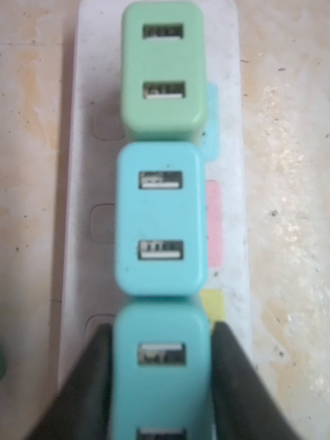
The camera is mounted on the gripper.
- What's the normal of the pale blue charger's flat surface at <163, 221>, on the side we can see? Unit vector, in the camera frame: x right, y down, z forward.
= (0.01, -0.04, -1.00)
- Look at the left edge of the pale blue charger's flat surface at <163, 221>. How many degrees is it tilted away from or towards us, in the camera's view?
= 1 degree towards.
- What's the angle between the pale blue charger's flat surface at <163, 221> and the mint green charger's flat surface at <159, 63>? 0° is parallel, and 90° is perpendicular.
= 1 degree.
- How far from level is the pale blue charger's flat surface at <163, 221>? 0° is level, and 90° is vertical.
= 2 degrees.
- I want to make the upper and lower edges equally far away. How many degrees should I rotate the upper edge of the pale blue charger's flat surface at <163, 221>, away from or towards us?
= Turn it 2 degrees towards us.
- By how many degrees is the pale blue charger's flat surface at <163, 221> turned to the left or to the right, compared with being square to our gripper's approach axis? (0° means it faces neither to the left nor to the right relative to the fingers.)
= 0 degrees.
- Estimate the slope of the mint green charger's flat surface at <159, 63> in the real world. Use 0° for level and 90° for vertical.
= 2 degrees.
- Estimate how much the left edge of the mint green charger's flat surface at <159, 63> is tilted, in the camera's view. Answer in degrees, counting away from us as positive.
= 1
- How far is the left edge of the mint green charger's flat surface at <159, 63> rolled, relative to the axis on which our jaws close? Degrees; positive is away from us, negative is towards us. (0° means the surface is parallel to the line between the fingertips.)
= 1
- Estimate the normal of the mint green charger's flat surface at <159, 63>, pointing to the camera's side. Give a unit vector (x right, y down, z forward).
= (0.00, -0.06, -1.00)
